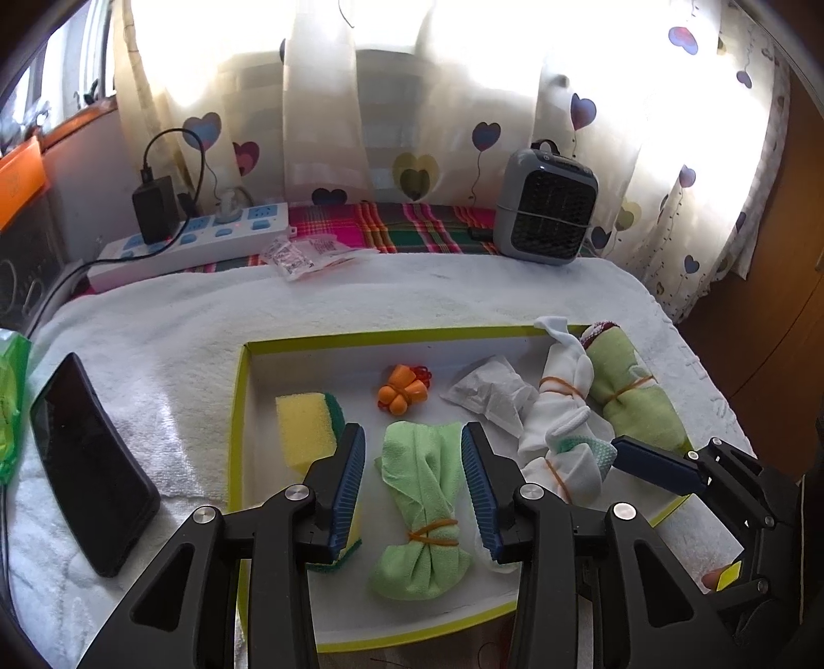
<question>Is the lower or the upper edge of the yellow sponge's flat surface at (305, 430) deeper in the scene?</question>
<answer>the upper edge</answer>
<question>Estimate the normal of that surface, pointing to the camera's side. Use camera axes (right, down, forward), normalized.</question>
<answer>(0.17, -0.61, -0.77)</answer>
